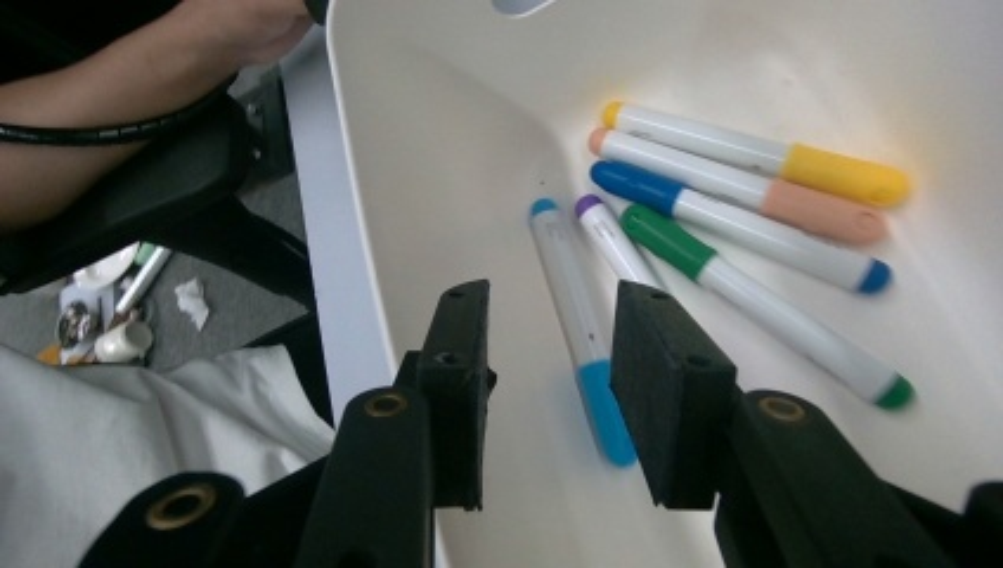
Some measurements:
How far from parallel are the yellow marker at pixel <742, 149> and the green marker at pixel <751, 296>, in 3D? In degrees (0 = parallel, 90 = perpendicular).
15 degrees

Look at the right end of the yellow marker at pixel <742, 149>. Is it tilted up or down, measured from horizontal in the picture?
Down

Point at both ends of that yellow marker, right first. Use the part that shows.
<908, 193> and <603, 113>

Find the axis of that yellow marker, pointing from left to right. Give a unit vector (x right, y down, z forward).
x=0.82, y=0.37, z=-0.43

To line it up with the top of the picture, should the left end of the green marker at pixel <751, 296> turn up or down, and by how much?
Turn it 35 degrees down

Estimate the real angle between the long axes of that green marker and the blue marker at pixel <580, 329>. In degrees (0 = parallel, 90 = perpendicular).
35 degrees

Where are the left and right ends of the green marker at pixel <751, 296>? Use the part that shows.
<626, 211> and <905, 403>

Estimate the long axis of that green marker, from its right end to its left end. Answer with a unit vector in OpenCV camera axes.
x=-0.73, y=-0.60, z=0.33

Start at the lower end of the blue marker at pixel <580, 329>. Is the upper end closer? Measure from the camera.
No

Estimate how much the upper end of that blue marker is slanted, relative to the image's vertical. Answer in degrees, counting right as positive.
-16

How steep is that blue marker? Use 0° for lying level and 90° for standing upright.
6 degrees

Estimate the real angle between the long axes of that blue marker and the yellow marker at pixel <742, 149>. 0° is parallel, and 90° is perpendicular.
47 degrees

